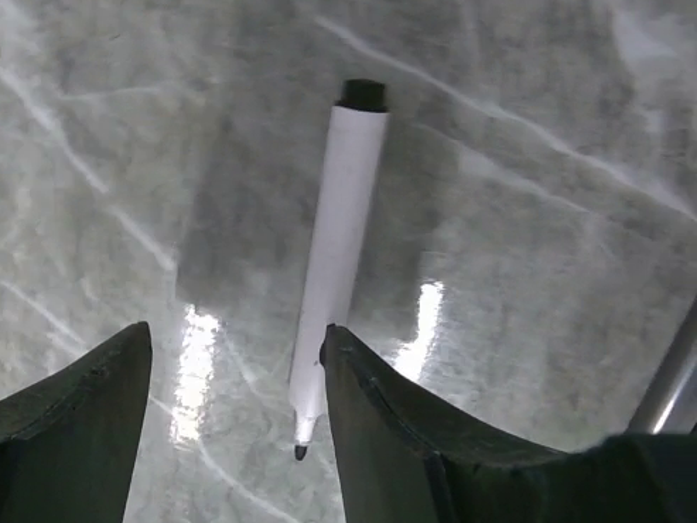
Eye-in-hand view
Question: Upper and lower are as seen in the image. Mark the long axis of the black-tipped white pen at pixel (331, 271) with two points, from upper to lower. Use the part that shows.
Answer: (371, 80) and (292, 458)

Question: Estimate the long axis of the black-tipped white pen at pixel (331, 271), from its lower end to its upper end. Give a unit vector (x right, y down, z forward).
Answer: [0.20, -0.92, -0.34]

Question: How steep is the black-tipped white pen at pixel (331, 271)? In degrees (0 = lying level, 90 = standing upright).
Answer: 2°

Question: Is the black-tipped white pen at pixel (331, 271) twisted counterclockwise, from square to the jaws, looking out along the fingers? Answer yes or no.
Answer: no

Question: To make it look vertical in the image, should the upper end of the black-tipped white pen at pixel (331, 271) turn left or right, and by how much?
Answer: turn it left by 12°

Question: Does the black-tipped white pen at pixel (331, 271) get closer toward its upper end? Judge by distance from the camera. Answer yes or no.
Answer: yes

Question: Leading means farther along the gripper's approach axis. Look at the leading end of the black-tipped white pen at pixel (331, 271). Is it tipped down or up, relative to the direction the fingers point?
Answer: up

